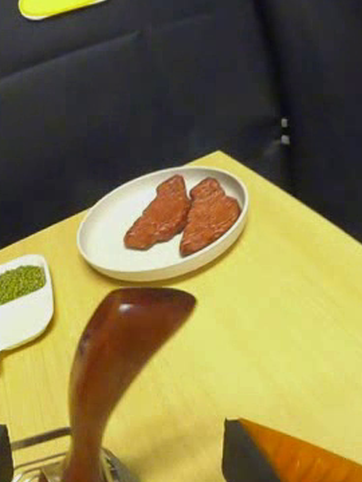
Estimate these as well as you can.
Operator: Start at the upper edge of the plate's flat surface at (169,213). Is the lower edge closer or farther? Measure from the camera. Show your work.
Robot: Normal (right, down, forward): (-0.38, -0.70, -0.61)
Result: Closer.
